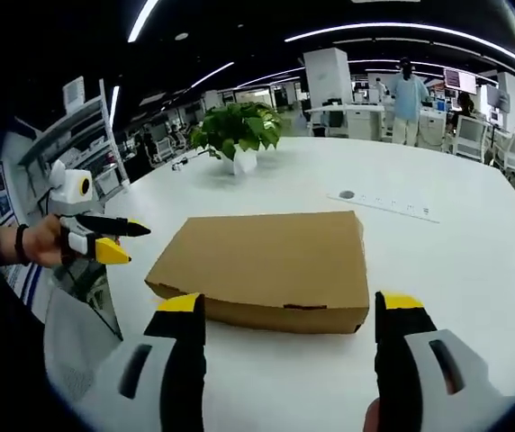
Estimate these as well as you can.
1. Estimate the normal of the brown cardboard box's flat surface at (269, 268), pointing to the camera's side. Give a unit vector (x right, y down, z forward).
[-0.26, -0.80, -0.54]
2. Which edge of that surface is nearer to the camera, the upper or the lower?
Lower.
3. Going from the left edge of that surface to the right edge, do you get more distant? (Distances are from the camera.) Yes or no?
No.
